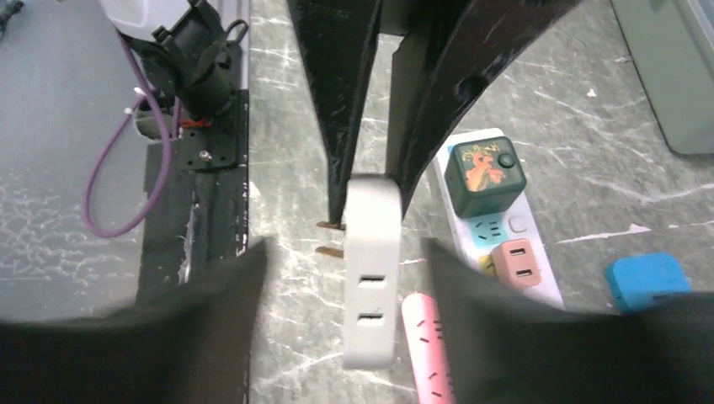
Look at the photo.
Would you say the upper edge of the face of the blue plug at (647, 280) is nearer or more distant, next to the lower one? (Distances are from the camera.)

More distant.

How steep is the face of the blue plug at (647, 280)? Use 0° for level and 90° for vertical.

1 degree.

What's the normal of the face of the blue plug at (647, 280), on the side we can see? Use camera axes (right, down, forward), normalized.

[-0.08, -0.36, -0.93]

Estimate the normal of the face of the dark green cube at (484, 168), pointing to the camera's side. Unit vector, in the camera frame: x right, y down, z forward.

[-0.07, -0.37, -0.93]

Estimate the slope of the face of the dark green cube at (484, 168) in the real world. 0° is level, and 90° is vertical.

0 degrees.

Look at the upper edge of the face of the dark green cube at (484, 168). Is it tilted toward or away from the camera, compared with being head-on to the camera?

Away.

